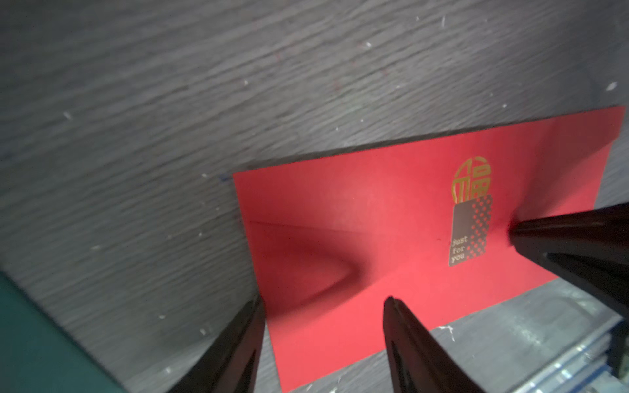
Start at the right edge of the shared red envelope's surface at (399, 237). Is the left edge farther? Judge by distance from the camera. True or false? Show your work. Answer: Normal (right, down, forward): x=0.25, y=0.31, z=-0.92
Result: False
